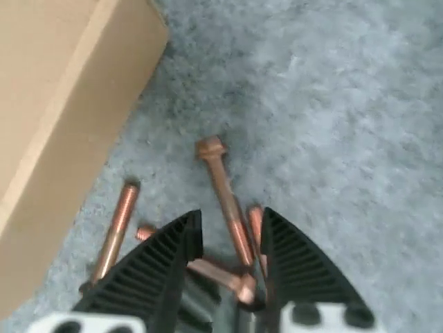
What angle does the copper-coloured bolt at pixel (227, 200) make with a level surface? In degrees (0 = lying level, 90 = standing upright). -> 0°
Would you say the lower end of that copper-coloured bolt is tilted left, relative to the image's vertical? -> no
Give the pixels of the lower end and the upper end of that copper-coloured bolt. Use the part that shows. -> (249, 266) and (206, 138)
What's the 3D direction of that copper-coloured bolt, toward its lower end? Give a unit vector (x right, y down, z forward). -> x=0.32, y=0.95, z=0.06
